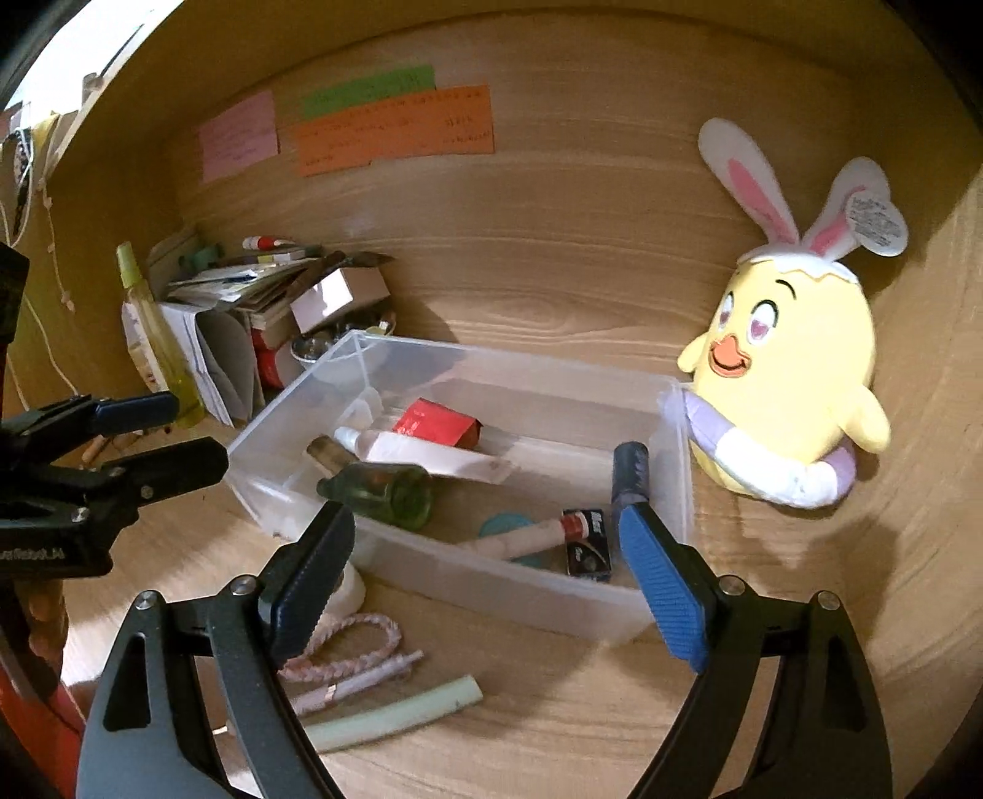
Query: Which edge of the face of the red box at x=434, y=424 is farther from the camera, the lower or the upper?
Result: Upper.
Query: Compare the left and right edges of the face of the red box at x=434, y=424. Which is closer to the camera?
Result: Right.
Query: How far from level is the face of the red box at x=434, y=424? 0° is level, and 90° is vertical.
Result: 12°.
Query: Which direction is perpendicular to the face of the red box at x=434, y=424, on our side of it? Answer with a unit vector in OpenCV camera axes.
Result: (-0.14, -0.65, -0.75)
